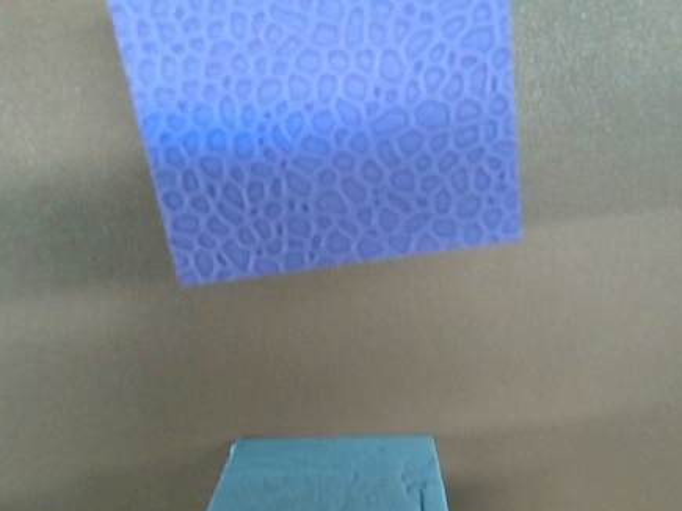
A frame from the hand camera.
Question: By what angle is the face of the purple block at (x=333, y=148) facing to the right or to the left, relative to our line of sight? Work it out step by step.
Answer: Normal (right, down, forward): (-0.03, 0.24, -0.97)
Result: 3 deg left

